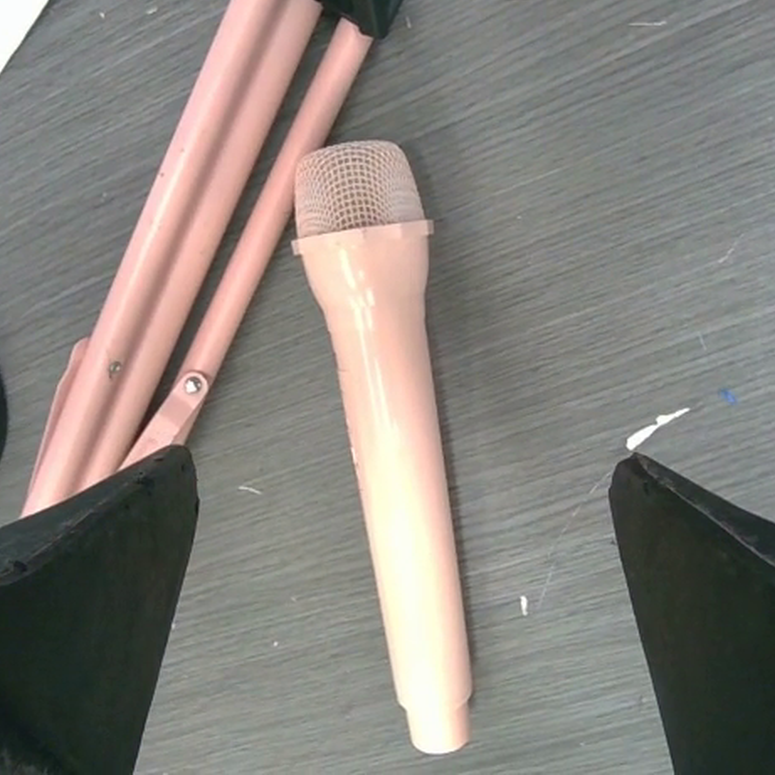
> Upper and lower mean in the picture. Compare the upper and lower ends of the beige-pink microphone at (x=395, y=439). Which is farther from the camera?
Lower.
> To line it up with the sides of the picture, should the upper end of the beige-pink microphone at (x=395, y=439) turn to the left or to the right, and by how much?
Turn it 9 degrees right.
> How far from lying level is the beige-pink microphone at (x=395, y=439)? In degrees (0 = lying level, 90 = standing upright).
5 degrees.
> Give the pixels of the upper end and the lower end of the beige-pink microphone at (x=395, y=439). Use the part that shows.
(x=346, y=143) and (x=447, y=753)
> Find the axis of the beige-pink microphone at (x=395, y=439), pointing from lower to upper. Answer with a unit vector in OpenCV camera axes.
[-0.16, -0.96, -0.22]
